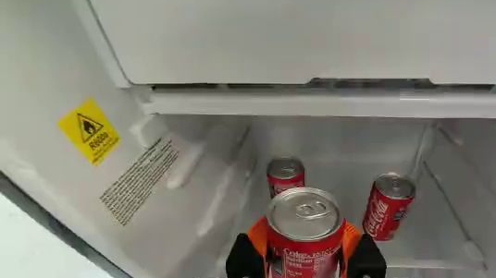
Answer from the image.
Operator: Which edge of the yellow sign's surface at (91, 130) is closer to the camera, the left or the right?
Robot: the left edge
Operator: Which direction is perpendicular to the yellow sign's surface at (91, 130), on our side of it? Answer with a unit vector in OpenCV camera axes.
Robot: [0.94, 0.02, -0.34]
